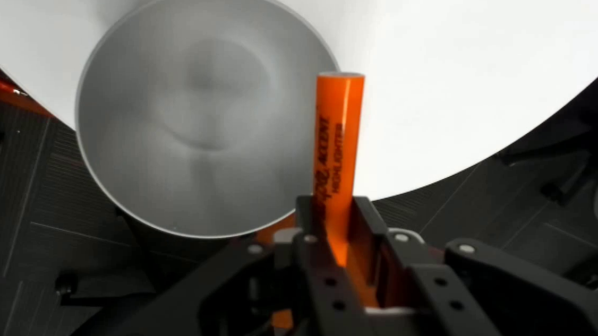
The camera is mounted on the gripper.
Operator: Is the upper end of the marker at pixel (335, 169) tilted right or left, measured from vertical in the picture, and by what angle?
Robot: 2° right.
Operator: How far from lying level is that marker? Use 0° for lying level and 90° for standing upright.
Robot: 13°.
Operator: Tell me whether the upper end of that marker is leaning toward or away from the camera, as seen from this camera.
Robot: Toward.
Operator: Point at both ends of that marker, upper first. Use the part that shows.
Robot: (339, 72) and (331, 265)
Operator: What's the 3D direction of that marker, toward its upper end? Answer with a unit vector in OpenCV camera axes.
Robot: x=0.00, y=-0.94, z=-0.34
